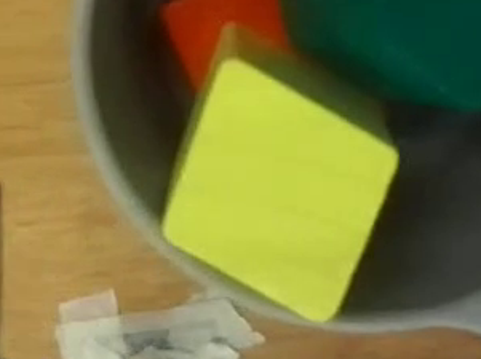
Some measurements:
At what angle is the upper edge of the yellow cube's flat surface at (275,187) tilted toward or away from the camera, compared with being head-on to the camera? 19° toward
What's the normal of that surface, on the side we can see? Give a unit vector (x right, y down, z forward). (-0.04, 0.32, -0.95)
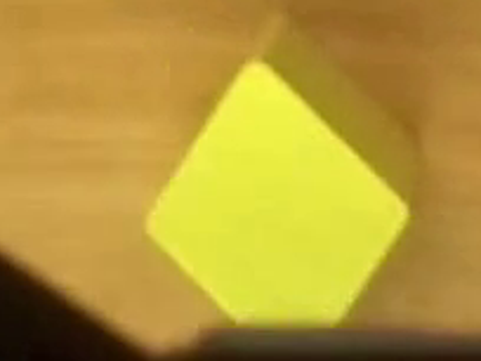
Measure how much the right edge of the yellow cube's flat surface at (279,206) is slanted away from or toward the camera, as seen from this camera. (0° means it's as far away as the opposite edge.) 7° toward
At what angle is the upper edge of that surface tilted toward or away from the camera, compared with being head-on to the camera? 17° toward
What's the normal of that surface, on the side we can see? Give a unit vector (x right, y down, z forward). (-0.13, 0.28, -0.95)
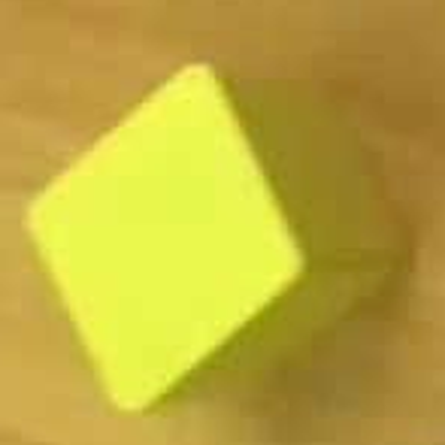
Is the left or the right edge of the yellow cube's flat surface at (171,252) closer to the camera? Right
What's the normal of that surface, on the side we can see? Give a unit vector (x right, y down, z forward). (-0.44, 0.02, -0.90)
